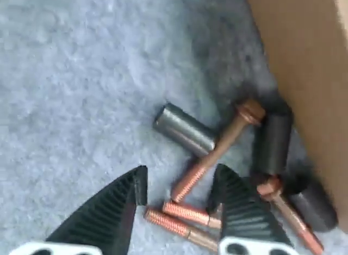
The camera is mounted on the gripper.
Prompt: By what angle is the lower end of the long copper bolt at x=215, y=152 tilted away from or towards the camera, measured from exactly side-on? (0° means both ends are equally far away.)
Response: Away from the camera by 7 deg

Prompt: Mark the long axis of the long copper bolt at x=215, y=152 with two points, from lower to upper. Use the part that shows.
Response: x=173, y=200 and x=258, y=103

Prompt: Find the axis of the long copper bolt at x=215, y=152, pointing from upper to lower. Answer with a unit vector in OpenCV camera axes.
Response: [-0.63, 0.76, 0.15]

